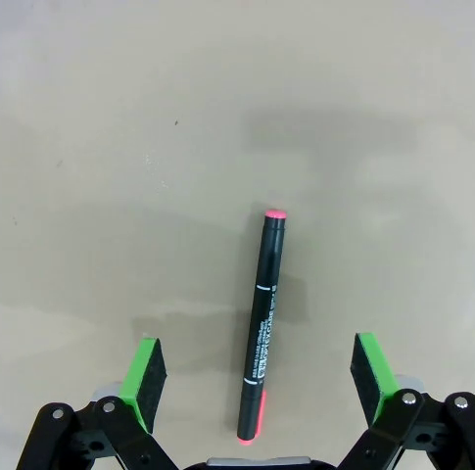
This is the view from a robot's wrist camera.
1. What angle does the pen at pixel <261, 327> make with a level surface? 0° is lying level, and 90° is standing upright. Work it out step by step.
Ends: upper <275, 209>; lower <245, 444>
Axis, lower to upper (right, down, forward): (0.09, -0.97, -0.23)
Up: (0.00, 0.23, -0.97)
Result: 0°
